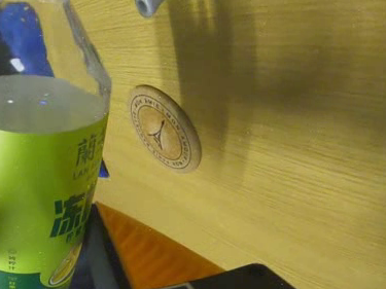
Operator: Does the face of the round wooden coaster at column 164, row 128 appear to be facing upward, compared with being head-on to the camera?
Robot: No.
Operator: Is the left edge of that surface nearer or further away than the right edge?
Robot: Further away.
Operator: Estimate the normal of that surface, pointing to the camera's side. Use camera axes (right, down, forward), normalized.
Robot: x=-0.66, y=0.56, z=-0.50
